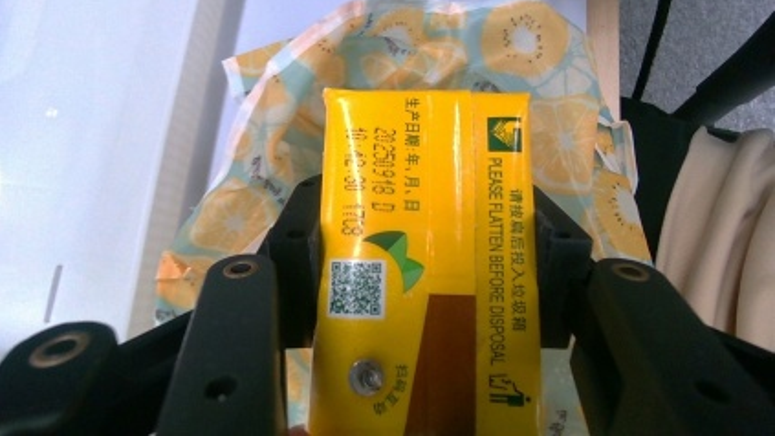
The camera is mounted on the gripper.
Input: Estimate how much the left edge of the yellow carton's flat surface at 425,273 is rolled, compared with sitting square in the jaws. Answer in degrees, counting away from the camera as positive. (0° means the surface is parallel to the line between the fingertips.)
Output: -1
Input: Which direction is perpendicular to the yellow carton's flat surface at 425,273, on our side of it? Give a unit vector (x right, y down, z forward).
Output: (0.03, -0.22, -0.98)
